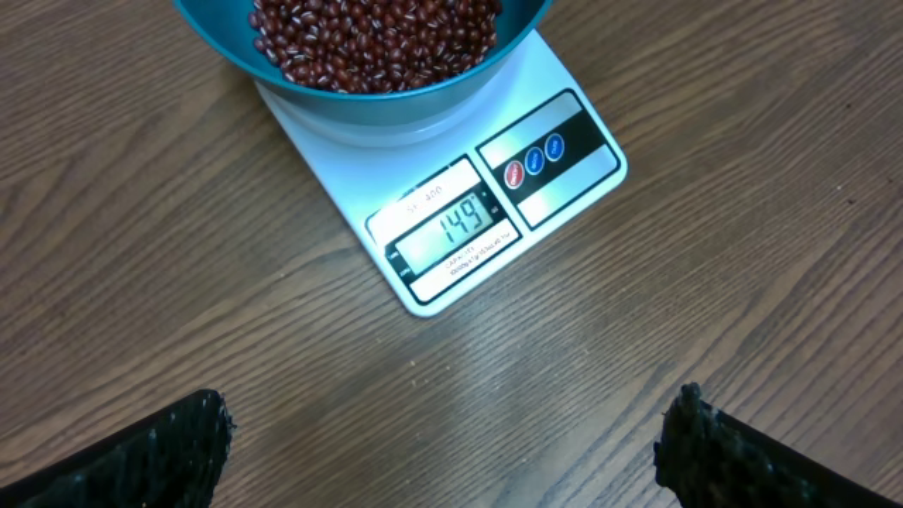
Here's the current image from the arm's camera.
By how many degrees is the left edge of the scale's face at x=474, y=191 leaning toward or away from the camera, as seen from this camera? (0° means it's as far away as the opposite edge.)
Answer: 10° toward the camera.
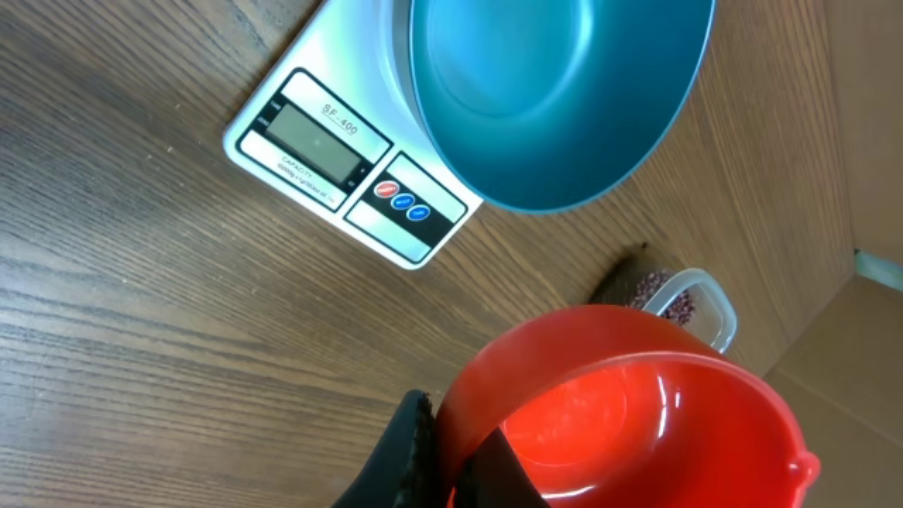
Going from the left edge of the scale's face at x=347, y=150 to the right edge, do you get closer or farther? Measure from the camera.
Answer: Farther.
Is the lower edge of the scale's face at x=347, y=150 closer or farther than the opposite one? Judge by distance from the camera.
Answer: Farther.
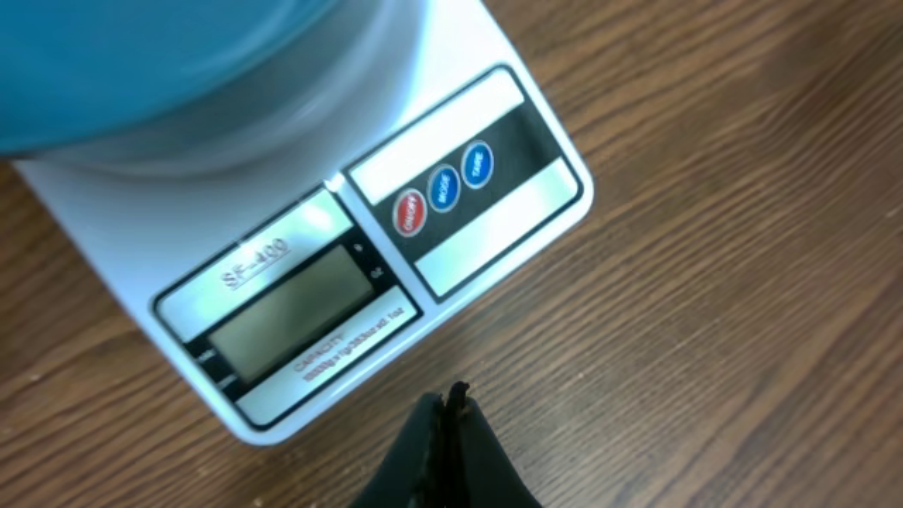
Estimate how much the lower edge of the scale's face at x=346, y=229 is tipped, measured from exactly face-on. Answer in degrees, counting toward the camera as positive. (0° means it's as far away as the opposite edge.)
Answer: -1
